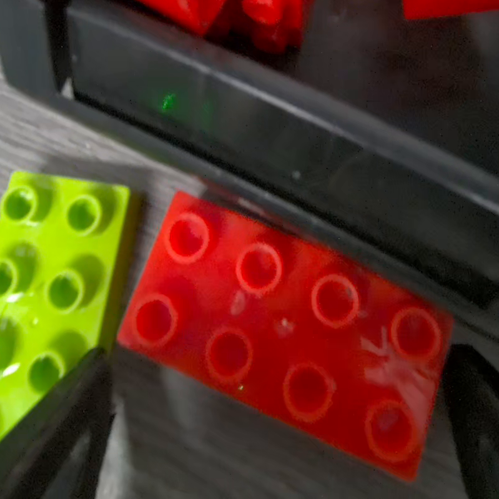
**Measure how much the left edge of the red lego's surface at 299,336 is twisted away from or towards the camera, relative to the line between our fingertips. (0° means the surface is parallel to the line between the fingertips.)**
Away by 5 deg.

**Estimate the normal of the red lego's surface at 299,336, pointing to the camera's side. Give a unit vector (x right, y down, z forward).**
x=-0.17, y=-0.01, z=-0.99

